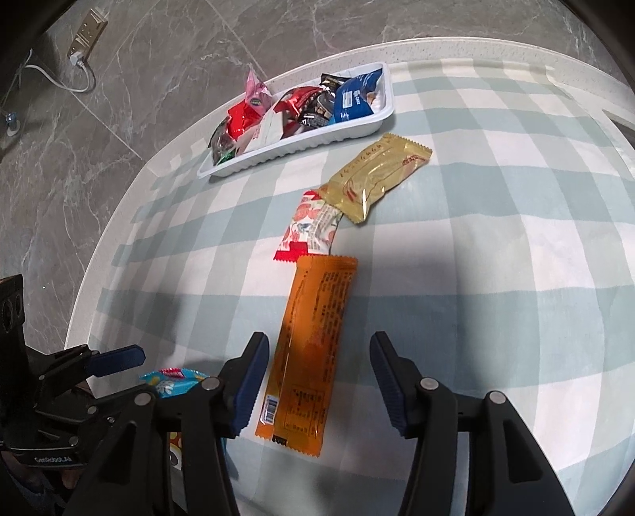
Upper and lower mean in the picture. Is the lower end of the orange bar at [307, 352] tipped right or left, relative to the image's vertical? Left.
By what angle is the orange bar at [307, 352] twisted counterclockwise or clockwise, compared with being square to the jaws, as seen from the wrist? Clockwise by 12°.
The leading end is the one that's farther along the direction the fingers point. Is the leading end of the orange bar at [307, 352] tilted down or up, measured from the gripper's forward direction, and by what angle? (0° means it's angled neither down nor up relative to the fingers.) Up by 57°.
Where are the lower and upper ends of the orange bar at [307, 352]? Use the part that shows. [288, 452] and [327, 252]
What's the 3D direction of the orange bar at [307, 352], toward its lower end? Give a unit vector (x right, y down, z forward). x=-0.18, y=0.91, z=-0.36
